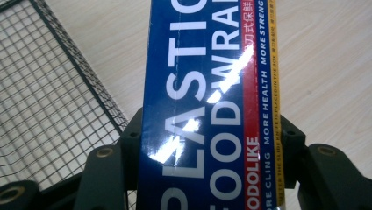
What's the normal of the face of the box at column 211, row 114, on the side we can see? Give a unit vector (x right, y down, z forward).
(-0.09, -0.20, -0.98)
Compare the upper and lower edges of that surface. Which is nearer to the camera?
lower
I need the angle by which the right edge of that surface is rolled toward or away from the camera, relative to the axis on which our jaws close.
5 degrees toward
